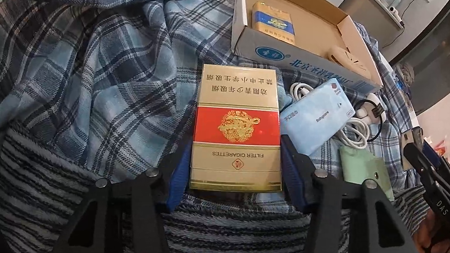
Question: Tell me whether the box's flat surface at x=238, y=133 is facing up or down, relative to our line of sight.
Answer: Up

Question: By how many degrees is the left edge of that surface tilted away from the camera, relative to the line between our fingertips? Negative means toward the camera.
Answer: -5

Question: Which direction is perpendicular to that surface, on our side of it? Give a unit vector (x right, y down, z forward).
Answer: [0.05, -0.27, -0.96]

